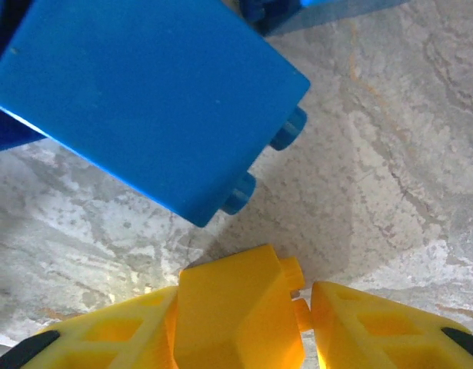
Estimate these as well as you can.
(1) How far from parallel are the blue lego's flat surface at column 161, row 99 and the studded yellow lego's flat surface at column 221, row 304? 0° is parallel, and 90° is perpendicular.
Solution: 84°
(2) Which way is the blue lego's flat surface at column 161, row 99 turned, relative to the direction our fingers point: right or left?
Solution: right
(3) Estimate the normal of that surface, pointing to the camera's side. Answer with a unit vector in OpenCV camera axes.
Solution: (0.13, 0.28, -0.95)
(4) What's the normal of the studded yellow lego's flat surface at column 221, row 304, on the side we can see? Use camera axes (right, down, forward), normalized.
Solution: (-0.23, -0.89, -0.40)
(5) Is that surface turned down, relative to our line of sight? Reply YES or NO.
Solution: NO
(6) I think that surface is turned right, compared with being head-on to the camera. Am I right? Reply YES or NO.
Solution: NO
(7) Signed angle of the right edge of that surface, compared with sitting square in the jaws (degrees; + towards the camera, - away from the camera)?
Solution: 11
